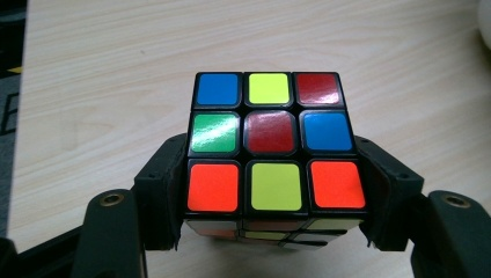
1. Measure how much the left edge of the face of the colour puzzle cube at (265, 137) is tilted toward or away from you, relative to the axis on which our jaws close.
6° away
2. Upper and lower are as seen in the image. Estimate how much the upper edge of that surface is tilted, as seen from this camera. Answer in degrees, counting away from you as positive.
30
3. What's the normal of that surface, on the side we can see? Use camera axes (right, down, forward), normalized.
[-0.10, -0.49, -0.86]
